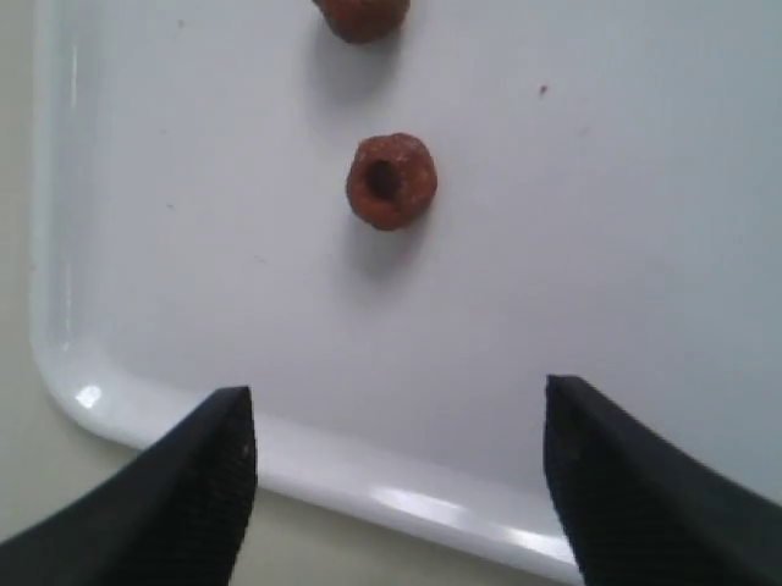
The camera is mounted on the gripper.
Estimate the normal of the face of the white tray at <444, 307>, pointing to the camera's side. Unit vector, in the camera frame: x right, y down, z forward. x=-0.21, y=0.26, z=-0.94
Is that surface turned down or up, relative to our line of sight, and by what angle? 16° down
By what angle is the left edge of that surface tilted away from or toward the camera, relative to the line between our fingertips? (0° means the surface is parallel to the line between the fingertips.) 12° away
